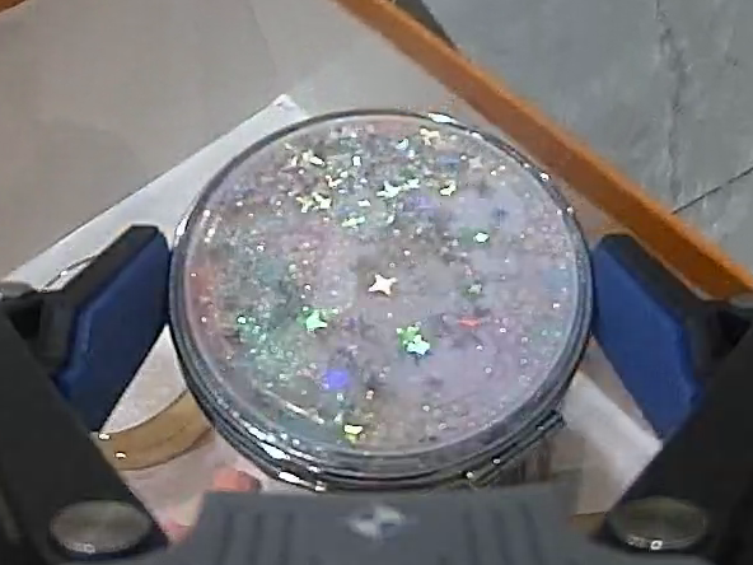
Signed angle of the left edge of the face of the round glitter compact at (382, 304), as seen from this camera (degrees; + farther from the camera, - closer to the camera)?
1
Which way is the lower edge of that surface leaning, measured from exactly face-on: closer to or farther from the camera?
closer
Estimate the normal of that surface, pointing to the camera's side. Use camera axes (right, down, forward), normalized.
x=-0.02, y=-0.44, z=-0.90
